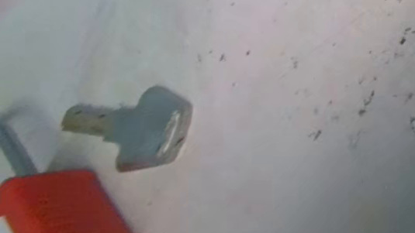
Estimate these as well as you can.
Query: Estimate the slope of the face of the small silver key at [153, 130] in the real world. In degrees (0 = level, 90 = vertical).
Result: 2 degrees
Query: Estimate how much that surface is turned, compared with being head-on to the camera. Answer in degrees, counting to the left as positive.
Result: 54
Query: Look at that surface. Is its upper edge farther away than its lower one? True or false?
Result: True
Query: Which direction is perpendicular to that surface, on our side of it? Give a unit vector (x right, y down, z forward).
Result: (-0.78, -0.09, -0.62)
